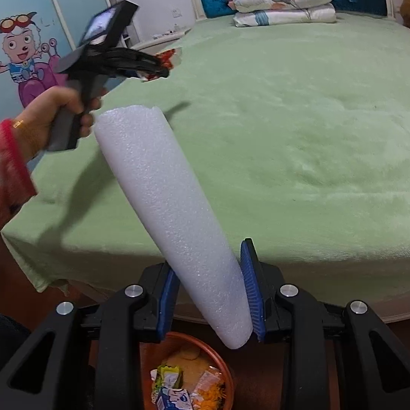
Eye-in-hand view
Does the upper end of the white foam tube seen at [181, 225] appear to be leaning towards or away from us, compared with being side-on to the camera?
towards
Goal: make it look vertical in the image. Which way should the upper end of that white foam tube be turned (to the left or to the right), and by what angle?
turn it right by 28°
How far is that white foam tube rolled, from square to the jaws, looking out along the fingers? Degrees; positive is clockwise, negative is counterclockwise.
-25
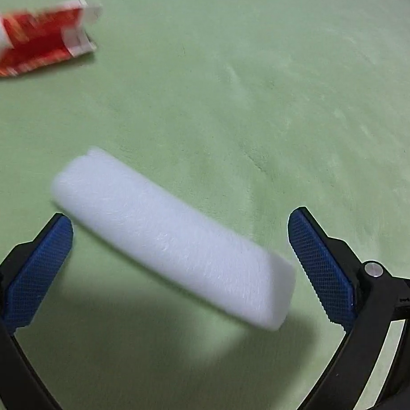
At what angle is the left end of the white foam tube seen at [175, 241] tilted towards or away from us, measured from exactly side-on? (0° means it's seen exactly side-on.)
towards by 2°
